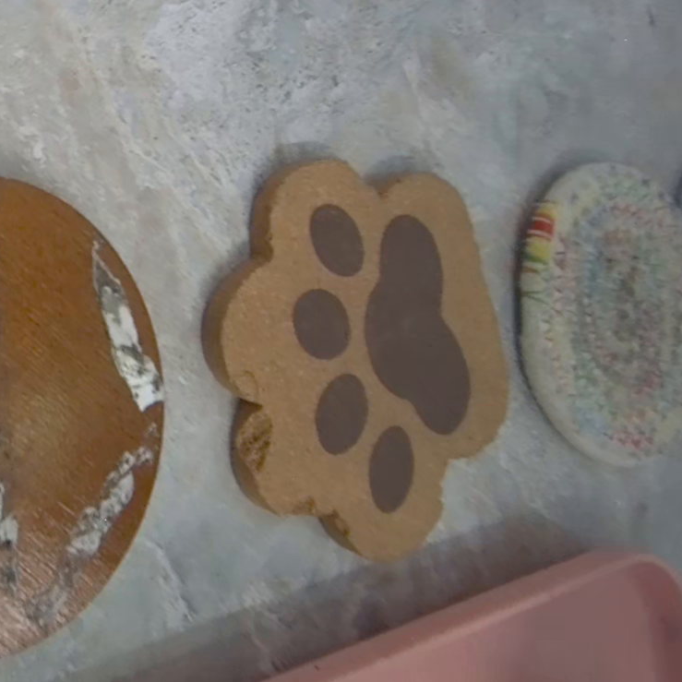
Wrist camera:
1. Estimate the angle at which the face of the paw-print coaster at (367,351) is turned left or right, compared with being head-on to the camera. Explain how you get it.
Normal (right, down, forward): [0.81, 0.10, -0.58]
Result: Right by 56 degrees.
